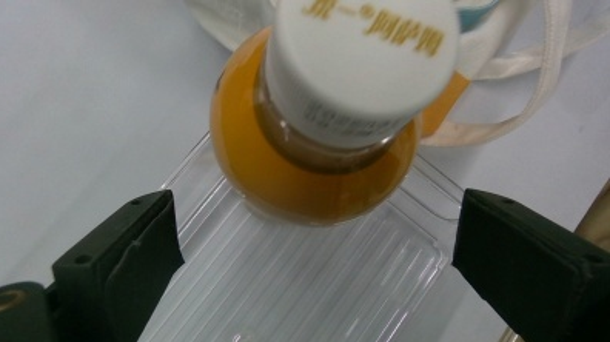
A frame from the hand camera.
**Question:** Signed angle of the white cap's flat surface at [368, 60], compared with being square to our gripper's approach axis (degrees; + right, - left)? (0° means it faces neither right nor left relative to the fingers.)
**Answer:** 4

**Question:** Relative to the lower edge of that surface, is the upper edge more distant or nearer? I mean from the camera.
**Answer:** More distant

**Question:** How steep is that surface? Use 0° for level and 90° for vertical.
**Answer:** 2 degrees

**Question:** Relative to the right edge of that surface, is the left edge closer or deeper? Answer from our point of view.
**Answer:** Closer

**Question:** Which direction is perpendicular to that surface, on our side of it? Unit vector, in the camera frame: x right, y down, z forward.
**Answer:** [0.13, -0.11, -0.98]

